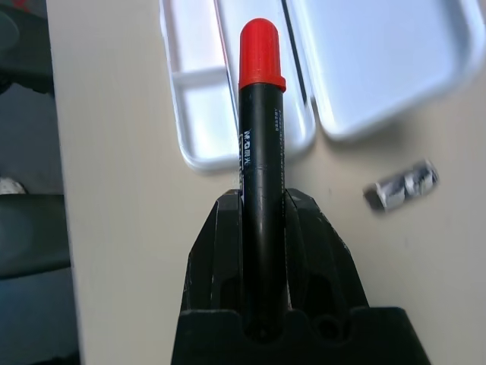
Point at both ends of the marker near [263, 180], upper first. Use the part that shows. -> [258, 19] and [268, 341]
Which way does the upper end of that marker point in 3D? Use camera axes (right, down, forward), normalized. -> [-0.01, -0.98, 0.20]
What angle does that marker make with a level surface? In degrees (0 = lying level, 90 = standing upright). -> 2°
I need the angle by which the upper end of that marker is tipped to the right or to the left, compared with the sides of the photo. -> 2° to the left
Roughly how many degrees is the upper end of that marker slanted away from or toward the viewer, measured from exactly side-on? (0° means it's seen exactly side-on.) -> 16° away from the viewer
